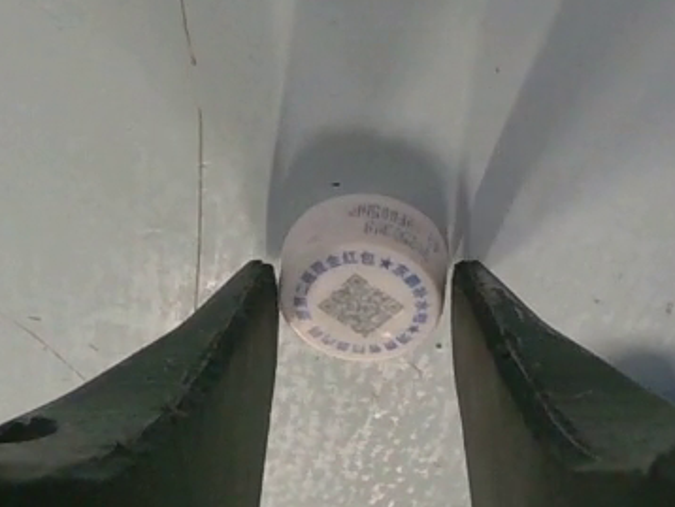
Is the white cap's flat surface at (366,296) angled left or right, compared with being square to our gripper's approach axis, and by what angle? Left by 7 degrees.
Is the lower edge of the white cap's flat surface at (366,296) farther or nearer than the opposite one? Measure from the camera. Farther.
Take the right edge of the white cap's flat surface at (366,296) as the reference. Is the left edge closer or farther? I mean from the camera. Farther.
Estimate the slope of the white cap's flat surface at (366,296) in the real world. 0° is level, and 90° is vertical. 8 degrees.
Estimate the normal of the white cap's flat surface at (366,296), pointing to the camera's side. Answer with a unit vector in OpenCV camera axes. x=-0.15, y=0.52, z=-0.84
